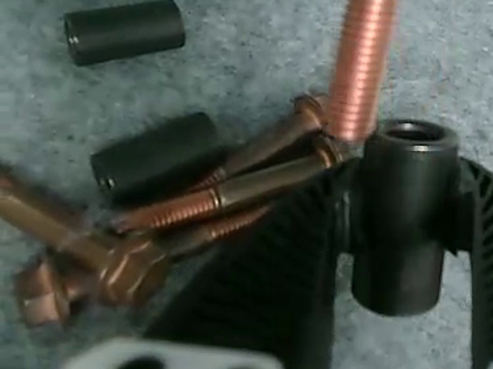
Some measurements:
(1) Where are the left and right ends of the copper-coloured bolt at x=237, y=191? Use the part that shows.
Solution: x=114, y=233 and x=345, y=155
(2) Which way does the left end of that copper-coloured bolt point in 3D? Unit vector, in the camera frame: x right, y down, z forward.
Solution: (-0.91, 0.28, -0.32)
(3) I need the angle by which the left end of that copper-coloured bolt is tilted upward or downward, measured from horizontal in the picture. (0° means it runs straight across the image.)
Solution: 18 degrees downward
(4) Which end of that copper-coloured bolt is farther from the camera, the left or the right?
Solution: the right end
